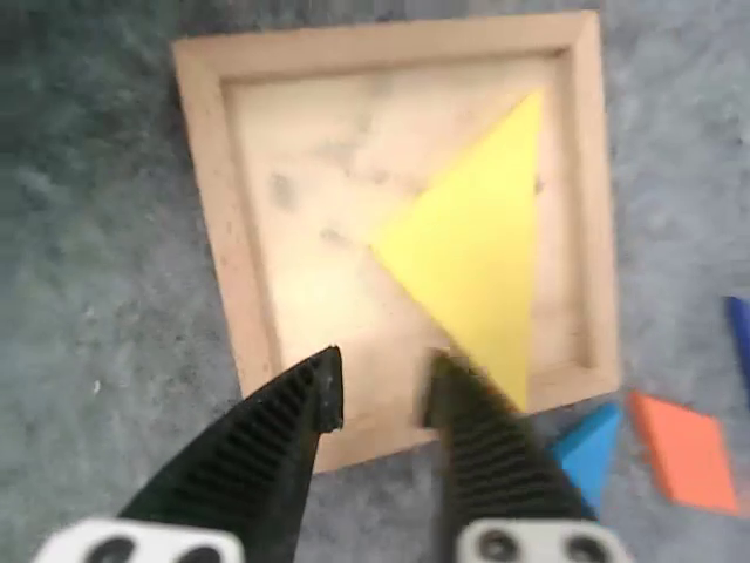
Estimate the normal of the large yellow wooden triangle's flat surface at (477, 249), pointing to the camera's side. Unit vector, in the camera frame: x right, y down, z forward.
[0.24, 0.14, -0.96]

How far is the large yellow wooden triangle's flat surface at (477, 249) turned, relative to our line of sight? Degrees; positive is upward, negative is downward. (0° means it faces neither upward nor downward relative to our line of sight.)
-5

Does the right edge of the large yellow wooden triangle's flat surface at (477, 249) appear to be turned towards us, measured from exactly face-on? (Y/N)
N

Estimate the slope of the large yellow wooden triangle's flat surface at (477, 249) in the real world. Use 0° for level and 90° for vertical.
1°

